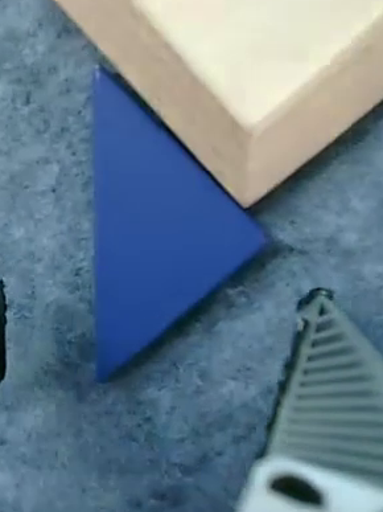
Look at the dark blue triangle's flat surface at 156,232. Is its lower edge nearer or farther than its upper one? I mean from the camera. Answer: farther
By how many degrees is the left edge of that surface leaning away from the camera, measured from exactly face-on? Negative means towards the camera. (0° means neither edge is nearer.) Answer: -2
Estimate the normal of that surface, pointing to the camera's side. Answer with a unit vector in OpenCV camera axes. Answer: [0.08, 0.27, -0.96]
